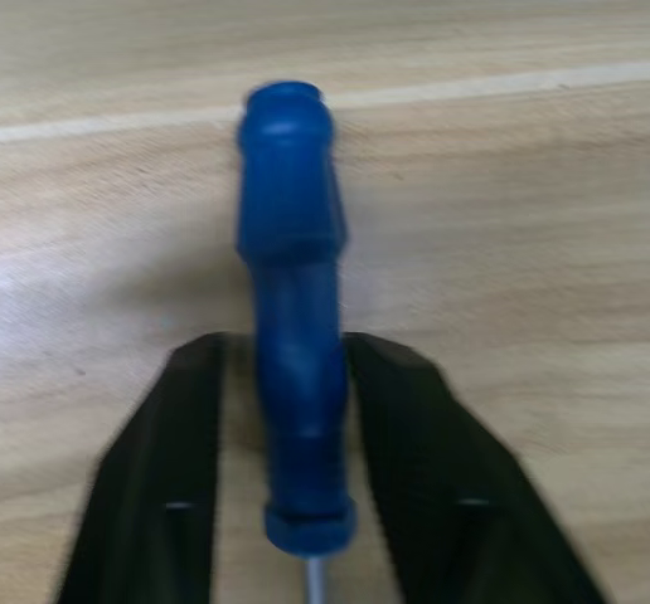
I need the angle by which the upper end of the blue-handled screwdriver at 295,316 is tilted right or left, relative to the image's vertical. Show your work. Ends: upper 278,82; lower 312,557
Result: left by 4°
